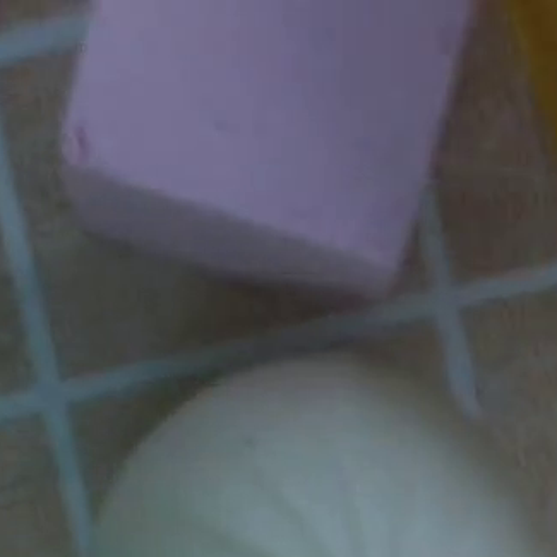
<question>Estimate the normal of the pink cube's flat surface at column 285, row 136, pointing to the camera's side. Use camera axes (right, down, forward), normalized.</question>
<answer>[0.09, -0.14, -0.99]</answer>
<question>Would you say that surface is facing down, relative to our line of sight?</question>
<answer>no</answer>
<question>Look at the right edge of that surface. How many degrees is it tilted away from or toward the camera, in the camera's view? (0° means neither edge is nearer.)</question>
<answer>5 deg away from the camera</answer>
